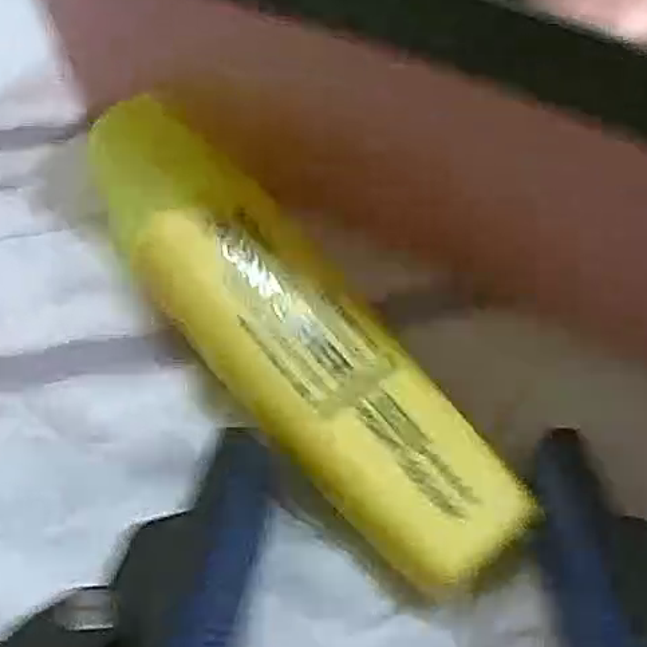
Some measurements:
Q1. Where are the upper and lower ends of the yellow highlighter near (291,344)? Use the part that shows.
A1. (103,115) and (489,564)

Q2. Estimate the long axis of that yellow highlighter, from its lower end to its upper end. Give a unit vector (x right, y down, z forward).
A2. x=-0.62, y=-0.69, z=0.37

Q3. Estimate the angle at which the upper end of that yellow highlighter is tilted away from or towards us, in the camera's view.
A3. 25° away

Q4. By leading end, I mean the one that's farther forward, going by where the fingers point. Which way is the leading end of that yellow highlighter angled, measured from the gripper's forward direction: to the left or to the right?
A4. Left

